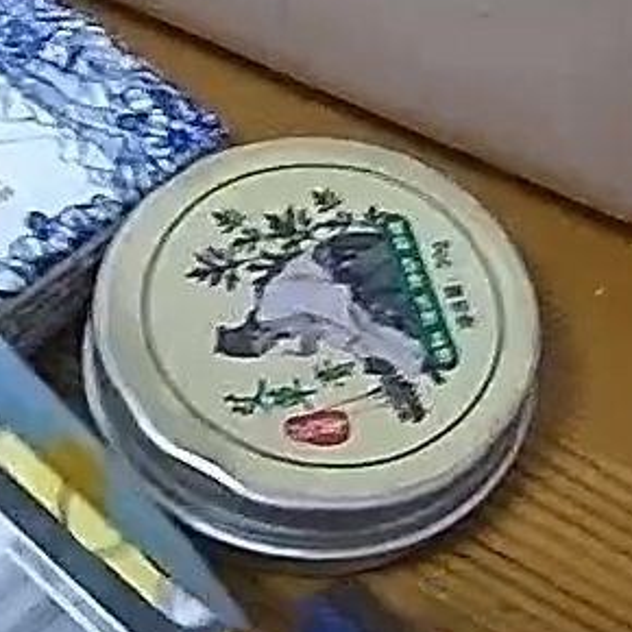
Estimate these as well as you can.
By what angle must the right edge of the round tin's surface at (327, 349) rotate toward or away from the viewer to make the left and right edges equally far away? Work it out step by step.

Normal (right, down, forward): x=0.09, y=-0.55, z=-0.83
Result: turn it 7 degrees toward the viewer

